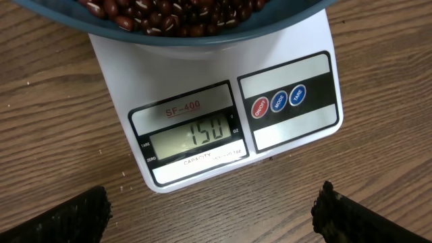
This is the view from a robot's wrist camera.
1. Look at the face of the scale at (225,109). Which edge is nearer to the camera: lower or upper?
Upper.
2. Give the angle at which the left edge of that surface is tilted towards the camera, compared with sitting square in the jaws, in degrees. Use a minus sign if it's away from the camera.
10
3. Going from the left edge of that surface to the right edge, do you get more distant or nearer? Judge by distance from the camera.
More distant.
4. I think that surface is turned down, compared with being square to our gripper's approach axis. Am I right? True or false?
False.
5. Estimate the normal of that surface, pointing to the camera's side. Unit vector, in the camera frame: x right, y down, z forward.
x=0.17, y=0.19, z=-0.97
